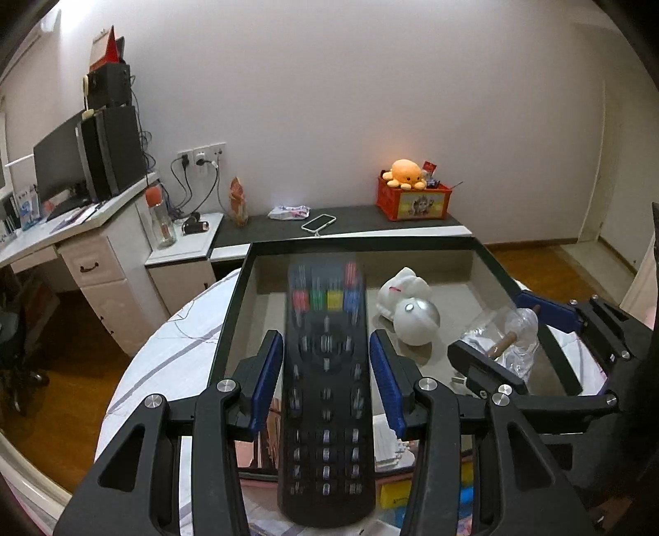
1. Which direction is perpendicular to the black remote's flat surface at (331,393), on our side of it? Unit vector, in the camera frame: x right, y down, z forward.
(0.01, -0.51, -0.86)
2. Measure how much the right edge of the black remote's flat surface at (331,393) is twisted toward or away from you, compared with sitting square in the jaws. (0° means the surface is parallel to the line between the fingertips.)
Toward by 2°
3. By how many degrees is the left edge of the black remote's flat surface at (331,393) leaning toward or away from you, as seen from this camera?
Toward by 1°
